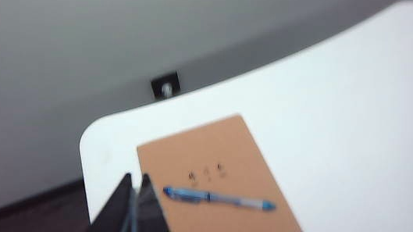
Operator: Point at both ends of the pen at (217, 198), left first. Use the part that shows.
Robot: (163, 191) and (275, 205)
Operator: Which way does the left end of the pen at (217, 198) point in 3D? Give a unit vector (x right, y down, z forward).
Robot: (-0.99, -0.06, 0.11)
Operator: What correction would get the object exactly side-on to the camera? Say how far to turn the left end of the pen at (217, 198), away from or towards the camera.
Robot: Turn it 4° towards the camera.
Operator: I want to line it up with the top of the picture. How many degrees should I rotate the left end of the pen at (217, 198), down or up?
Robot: Turn it 7° down.
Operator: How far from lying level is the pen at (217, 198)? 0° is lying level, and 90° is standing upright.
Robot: 3°.
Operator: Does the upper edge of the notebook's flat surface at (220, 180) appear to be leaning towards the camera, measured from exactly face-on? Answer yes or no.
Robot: No.
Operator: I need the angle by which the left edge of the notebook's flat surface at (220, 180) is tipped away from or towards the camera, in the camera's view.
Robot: 4° away.
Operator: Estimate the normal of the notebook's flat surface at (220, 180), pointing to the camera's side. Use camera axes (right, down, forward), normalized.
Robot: (-0.09, -0.64, -0.76)
